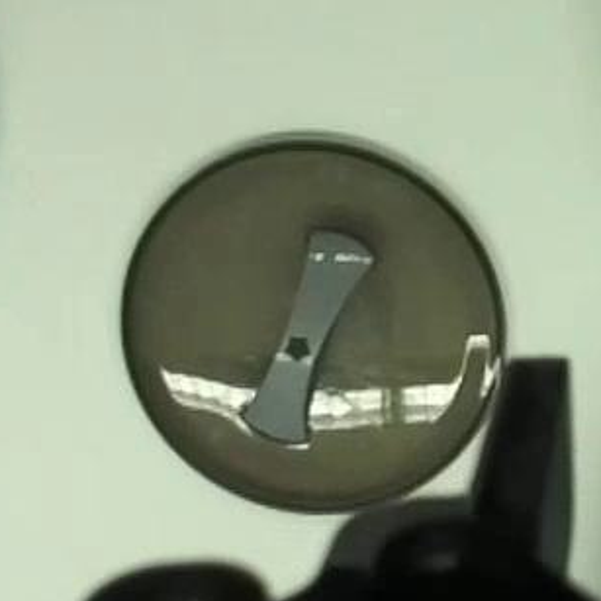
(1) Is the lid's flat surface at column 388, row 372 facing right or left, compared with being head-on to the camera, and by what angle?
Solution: Left by 13°.
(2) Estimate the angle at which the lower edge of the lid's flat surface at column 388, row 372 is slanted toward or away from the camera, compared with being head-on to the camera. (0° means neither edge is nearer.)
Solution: Away from the camera by 18°.
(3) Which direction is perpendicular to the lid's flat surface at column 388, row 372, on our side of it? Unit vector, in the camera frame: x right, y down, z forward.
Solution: (-0.26, 0.25, -0.93)
